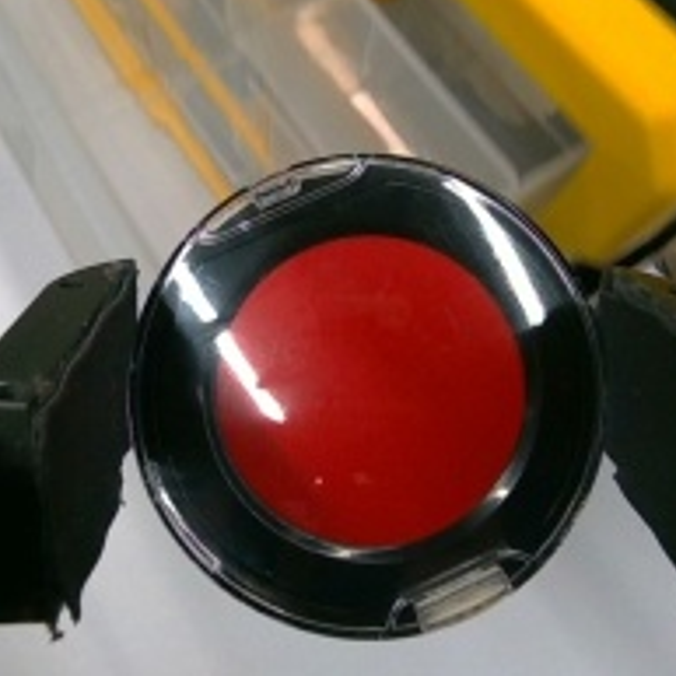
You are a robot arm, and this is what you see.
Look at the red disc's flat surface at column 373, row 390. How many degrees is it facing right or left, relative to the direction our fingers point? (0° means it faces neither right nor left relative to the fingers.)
1 deg left
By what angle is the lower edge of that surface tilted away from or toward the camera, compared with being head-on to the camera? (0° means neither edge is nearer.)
5 deg away
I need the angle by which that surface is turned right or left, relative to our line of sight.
6 deg right
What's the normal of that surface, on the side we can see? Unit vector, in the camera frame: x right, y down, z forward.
(0.06, 0.02, -1.00)
